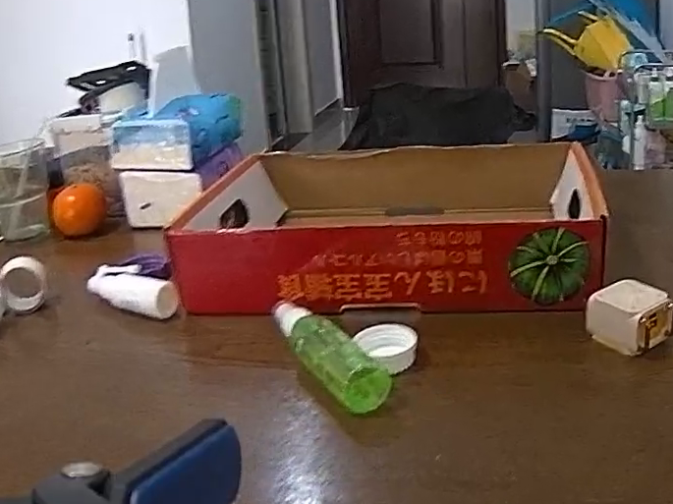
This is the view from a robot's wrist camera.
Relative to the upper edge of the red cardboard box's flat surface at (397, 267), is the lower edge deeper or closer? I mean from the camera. deeper
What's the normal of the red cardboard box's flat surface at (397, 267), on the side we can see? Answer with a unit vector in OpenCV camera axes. (-0.20, 0.42, -0.89)
